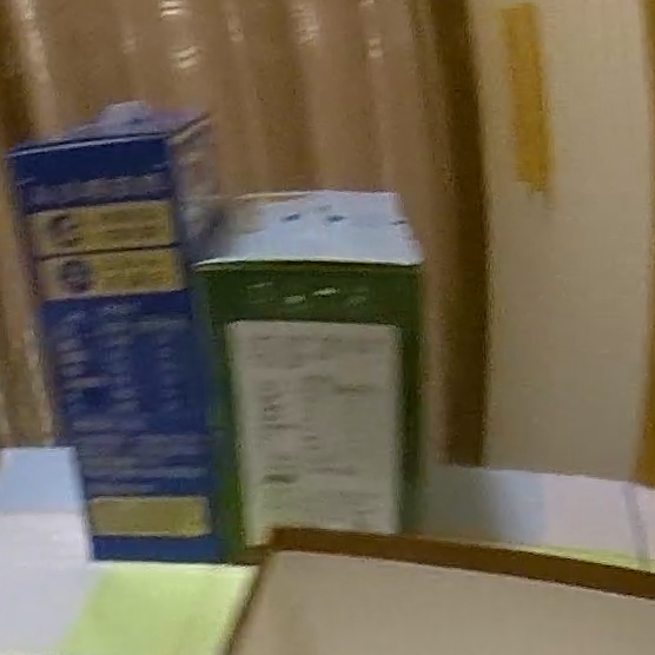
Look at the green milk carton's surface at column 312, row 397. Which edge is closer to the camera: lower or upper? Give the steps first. Normal (right, down, forward): [-0.03, 0.29, -0.96]
Result: Upper.
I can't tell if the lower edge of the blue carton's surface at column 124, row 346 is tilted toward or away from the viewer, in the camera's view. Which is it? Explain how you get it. Normal (right, down, forward): [0.00, 0.29, -0.96]
Result: Away.
